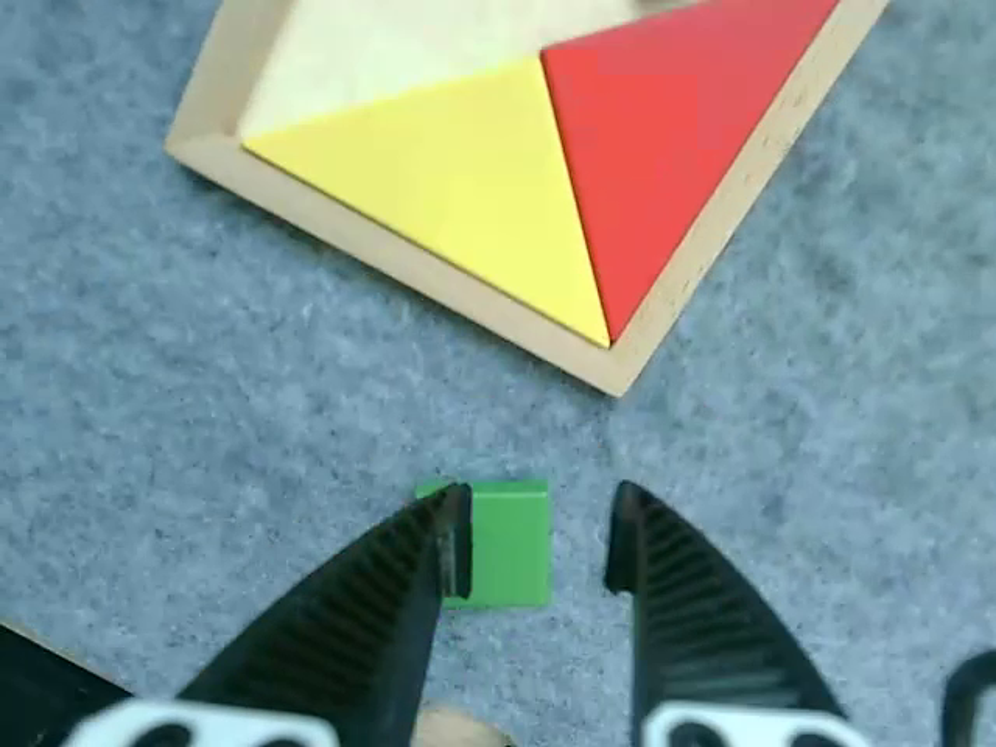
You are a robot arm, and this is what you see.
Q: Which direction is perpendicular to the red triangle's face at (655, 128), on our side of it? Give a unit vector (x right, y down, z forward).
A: (0.00, 0.29, -0.96)
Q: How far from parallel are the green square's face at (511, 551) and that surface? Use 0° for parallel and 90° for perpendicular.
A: 3°.
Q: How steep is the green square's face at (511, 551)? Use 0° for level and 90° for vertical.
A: 3°.
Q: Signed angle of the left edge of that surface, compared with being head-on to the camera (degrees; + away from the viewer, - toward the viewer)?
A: -1
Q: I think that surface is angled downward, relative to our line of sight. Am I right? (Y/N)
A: Y
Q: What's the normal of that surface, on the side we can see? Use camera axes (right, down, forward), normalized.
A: (0.00, 0.24, -0.97)
